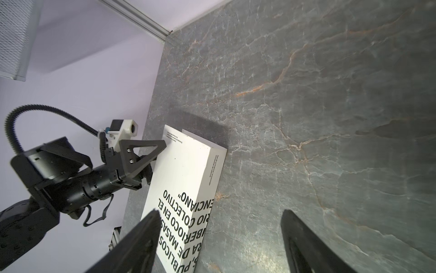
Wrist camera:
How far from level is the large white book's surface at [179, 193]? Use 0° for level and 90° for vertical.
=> 4 degrees
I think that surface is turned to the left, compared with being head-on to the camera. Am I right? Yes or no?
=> Yes
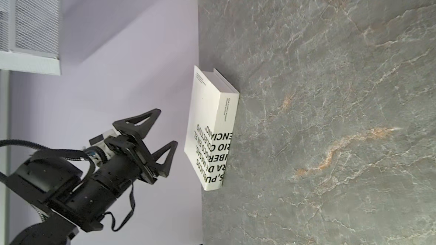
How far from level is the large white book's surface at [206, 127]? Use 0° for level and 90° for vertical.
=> 2 degrees
